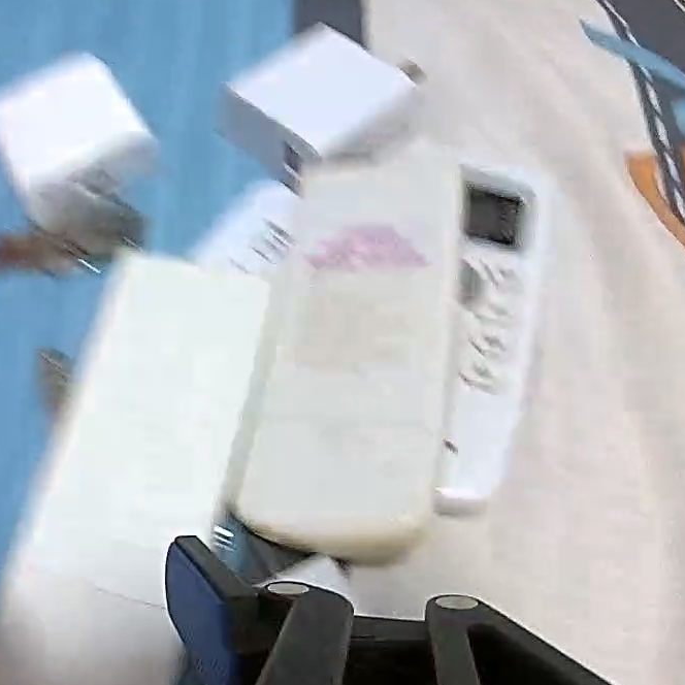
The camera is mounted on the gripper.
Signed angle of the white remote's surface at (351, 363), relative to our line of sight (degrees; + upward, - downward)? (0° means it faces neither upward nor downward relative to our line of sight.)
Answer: 32
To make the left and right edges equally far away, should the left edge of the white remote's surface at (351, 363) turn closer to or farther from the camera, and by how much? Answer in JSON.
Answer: {"turn": "closer", "degrees": 18}
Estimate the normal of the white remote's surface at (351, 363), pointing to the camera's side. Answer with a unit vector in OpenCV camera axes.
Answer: [-0.29, -0.53, -0.80]
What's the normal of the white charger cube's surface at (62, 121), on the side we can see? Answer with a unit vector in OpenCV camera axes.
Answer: [0.03, -0.48, -0.88]
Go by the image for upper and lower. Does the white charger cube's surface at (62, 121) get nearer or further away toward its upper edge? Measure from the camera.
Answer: further away
